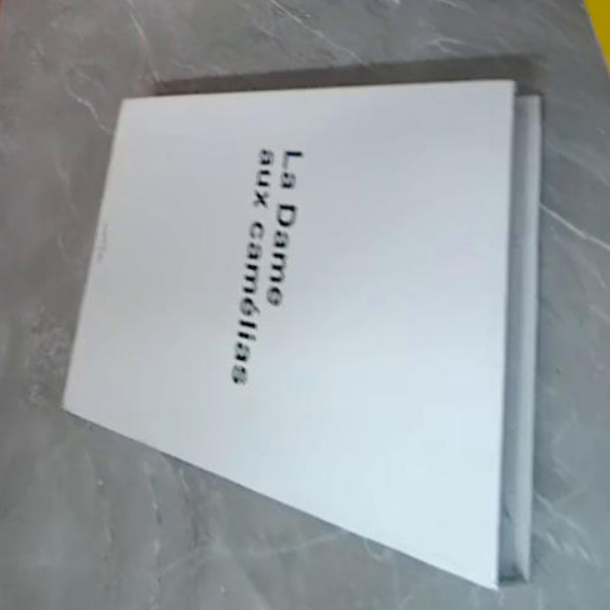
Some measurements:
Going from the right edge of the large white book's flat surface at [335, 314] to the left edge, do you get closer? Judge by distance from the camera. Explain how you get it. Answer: Normal (right, down, forward): (-0.64, -0.08, -0.76)
Result: No
